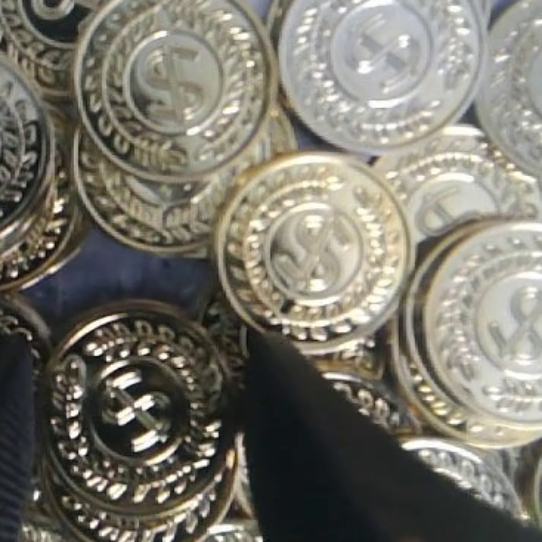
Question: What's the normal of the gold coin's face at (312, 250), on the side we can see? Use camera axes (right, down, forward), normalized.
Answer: [0.21, 0.15, -0.97]

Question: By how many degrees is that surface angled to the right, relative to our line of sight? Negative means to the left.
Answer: 15

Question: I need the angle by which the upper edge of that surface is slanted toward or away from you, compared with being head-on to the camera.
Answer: 7 degrees toward

